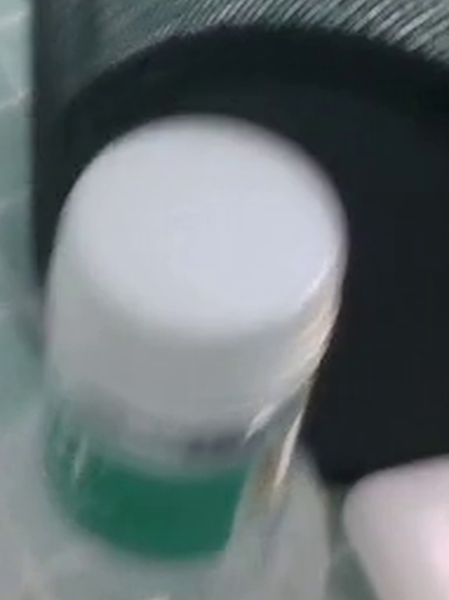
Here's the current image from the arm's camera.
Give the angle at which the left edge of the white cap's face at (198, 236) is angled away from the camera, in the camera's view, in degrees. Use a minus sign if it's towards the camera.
-7
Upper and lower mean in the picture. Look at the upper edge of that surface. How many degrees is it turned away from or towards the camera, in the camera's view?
40° away from the camera
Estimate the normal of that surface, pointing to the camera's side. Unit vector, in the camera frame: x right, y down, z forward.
(0.11, -0.61, -0.79)
